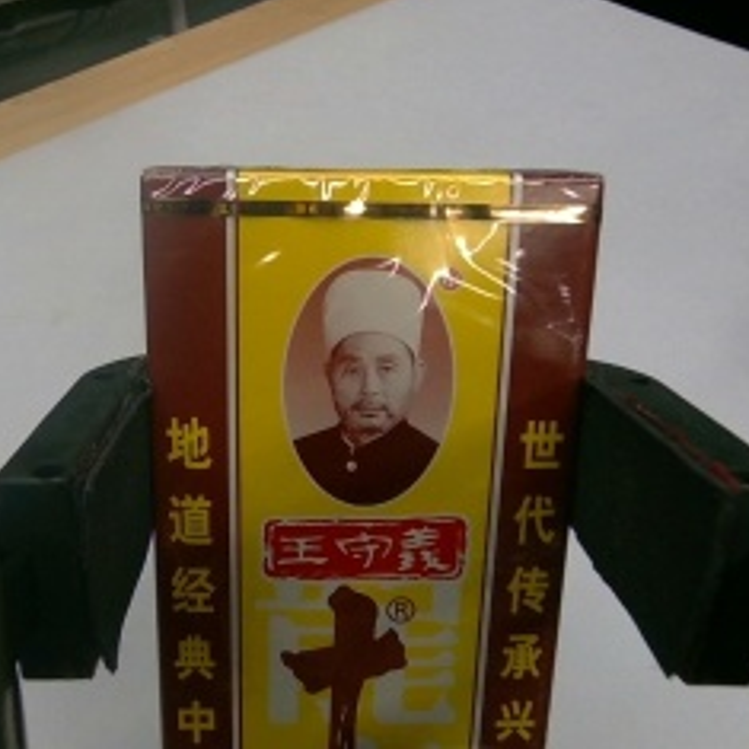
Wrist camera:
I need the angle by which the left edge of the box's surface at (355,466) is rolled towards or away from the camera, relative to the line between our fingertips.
0°

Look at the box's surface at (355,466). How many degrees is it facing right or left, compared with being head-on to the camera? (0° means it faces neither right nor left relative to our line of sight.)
Right by 5°

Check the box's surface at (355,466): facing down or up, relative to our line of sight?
Down

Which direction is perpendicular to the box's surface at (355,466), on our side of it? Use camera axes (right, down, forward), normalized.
x=0.12, y=0.20, z=-0.97

